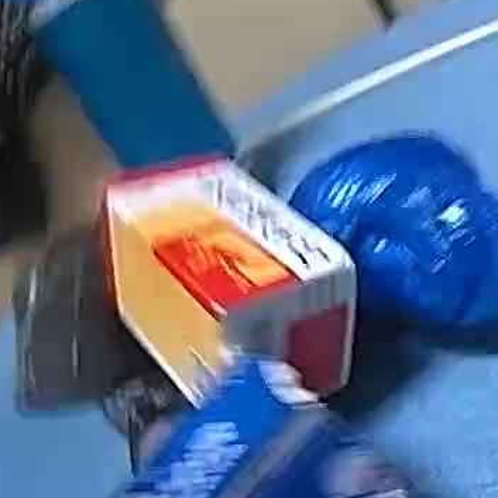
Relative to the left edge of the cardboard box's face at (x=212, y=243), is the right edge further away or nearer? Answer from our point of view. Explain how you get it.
Normal (right, down, forward): (-0.10, -0.88, -0.46)
Result: Nearer.

